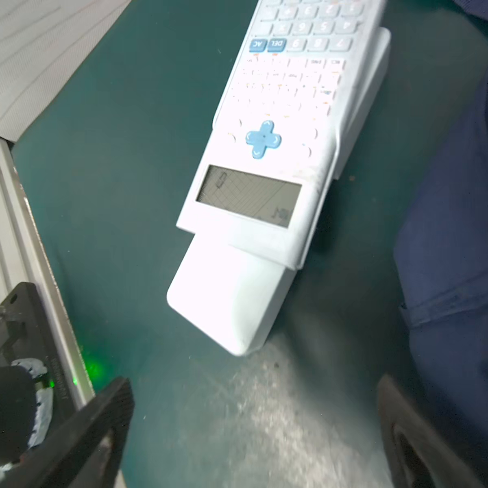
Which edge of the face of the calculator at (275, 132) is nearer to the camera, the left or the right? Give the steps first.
Normal (right, down, forward): x=-0.41, y=-0.20, z=-0.89
Result: right
